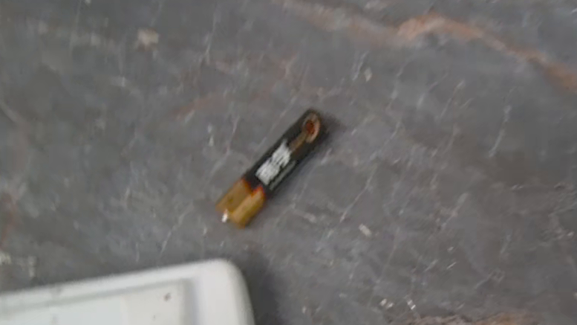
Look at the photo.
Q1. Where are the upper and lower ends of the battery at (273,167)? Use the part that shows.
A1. (320,115) and (225,221)

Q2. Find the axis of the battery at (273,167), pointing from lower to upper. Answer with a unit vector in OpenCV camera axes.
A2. (0.65, -0.72, 0.24)

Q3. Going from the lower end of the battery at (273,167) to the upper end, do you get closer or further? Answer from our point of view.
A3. Further.

